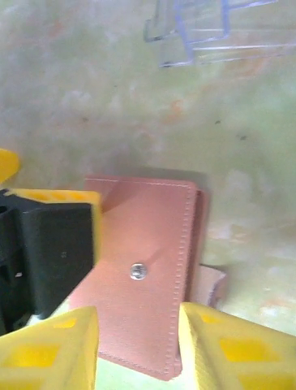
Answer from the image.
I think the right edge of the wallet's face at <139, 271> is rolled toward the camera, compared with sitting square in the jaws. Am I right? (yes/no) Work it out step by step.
Normal (right, down, forward): x=-0.42, y=-0.07, z=-0.91
Line between the fingertips: x=1.00, y=-0.03, z=0.04
Result: yes
